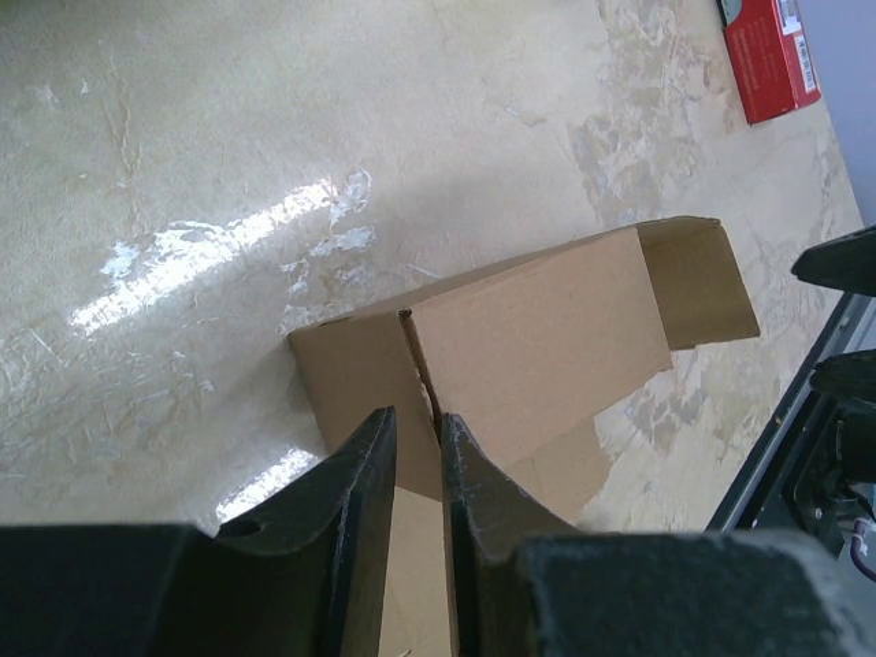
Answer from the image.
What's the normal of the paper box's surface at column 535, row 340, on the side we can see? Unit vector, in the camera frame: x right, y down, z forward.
(0.52, -0.05, -0.85)
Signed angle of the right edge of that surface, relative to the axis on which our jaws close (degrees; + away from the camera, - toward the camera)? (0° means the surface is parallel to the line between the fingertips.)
32
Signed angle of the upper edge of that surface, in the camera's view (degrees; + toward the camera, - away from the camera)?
-3
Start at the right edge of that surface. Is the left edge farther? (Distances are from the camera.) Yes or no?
No
